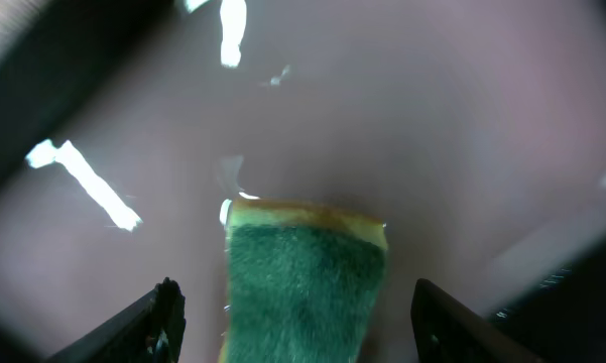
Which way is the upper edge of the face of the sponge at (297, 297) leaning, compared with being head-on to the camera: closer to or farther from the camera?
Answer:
Closer
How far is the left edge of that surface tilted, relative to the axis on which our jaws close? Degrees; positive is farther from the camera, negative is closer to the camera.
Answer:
3
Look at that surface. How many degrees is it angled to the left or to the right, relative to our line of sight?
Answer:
3° left
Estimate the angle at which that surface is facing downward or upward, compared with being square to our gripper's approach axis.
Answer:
17° up
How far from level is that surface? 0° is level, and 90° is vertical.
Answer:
5°
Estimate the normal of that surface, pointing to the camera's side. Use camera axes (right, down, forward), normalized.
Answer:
x=-0.04, y=0.16, z=-0.99
